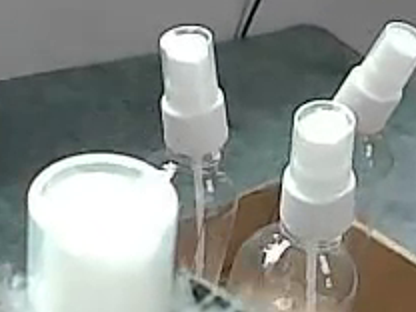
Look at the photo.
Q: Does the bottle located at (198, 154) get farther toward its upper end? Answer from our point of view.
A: No.
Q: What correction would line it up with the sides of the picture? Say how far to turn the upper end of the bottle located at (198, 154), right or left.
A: Turn it 6° right.
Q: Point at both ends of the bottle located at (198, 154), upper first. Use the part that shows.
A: (184, 25) and (211, 283)
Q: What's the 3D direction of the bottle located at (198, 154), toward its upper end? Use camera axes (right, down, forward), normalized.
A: (-0.08, -0.82, -0.57)
